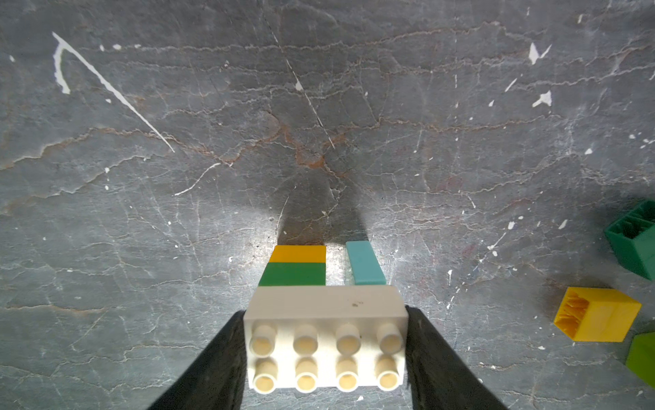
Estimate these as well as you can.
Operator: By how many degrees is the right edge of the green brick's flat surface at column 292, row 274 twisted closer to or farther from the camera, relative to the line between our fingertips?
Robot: Farther by 3 degrees
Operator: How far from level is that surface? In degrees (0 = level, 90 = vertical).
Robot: 89 degrees
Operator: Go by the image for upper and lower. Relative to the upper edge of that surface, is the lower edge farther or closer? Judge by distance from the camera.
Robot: Closer
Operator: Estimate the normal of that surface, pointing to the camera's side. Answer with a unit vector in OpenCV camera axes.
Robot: (0.04, -0.95, -0.30)
